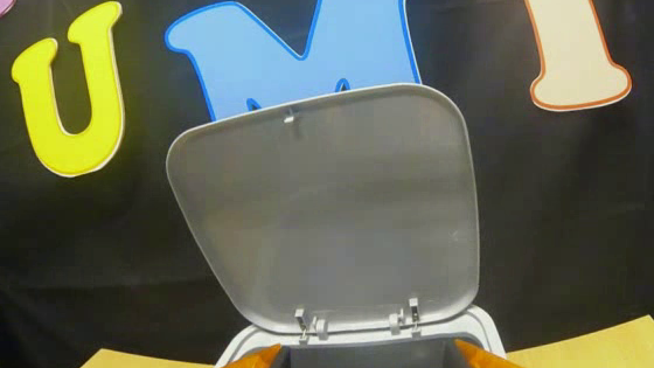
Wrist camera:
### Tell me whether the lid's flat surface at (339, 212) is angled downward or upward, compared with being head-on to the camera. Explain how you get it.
Normal (right, down, forward): (-0.10, 0.41, -0.91)
Result: down

